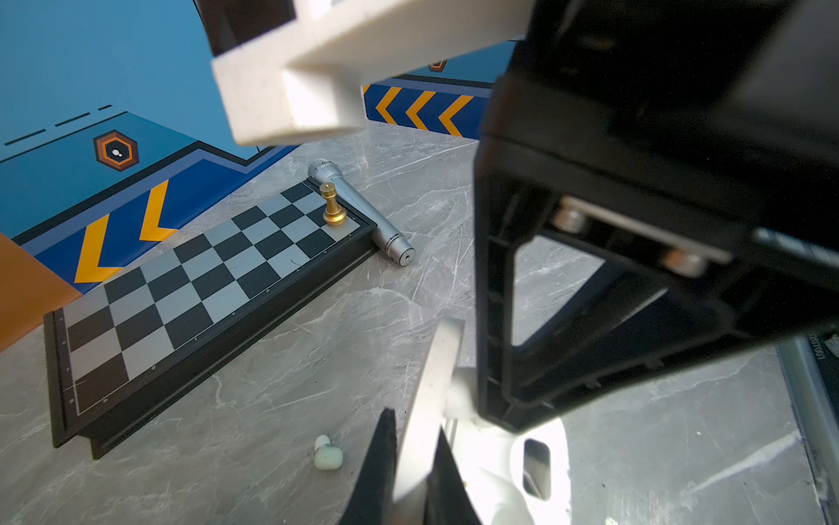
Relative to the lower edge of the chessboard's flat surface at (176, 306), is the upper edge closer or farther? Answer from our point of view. farther
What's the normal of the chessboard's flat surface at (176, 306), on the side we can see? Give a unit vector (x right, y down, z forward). [-0.03, -0.67, -0.74]
